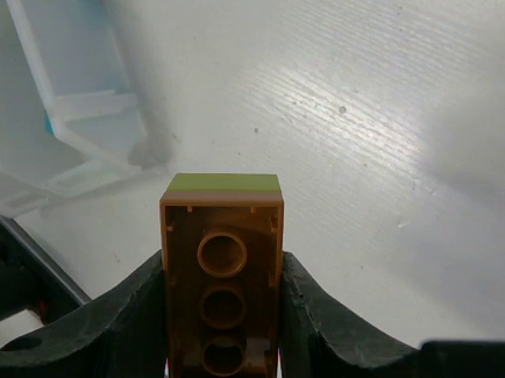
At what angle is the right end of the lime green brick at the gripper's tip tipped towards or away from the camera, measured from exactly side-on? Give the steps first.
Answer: Ends: right (279, 184); left (168, 182)
Axis, left to right (right, down, forward): (1.00, 0.01, -0.01)
Result: Towards the camera by 4°
